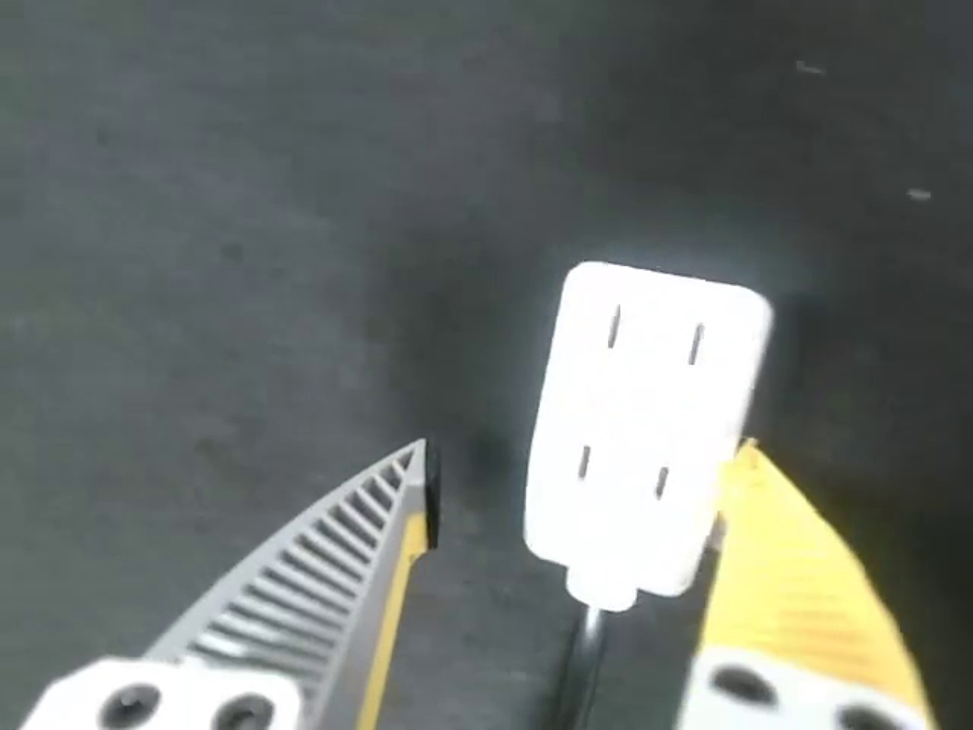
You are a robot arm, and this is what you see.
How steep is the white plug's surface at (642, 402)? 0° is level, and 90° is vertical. 6°
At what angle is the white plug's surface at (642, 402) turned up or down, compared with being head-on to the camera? 10° down
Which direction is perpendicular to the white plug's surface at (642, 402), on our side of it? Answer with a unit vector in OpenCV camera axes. x=-0.23, y=0.12, z=-0.97
